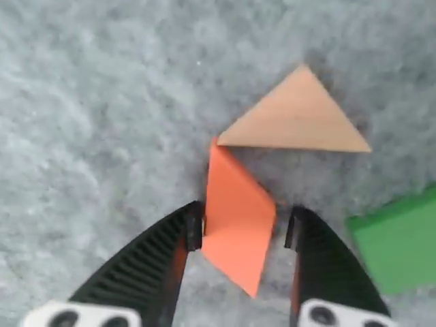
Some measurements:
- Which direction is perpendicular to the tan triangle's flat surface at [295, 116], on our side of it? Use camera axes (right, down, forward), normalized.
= x=-0.13, y=0.48, z=-0.87
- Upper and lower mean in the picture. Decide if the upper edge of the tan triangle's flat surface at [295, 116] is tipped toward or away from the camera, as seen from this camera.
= Toward the camera.
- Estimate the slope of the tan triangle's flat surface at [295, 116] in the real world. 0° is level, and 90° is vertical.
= 3 deg.
